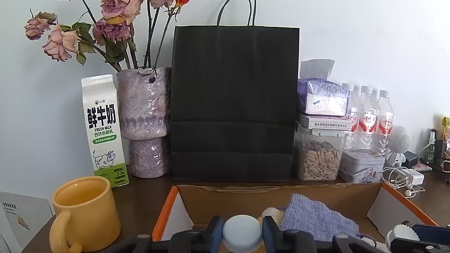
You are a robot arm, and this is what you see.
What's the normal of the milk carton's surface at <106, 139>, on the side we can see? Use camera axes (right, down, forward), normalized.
(0.60, 0.15, -0.79)

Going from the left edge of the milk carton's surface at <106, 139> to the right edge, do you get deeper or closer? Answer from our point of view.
Deeper

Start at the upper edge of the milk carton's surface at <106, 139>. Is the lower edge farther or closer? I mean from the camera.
Farther

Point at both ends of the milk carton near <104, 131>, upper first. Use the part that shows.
<100, 75> and <114, 188>

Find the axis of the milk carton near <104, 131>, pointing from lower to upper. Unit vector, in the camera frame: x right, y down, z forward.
(-0.02, -0.98, -0.17)

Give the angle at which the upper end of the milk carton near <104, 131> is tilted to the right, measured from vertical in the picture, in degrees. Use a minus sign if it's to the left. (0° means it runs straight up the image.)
-7

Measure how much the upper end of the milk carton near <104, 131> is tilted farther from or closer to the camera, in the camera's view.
9° closer

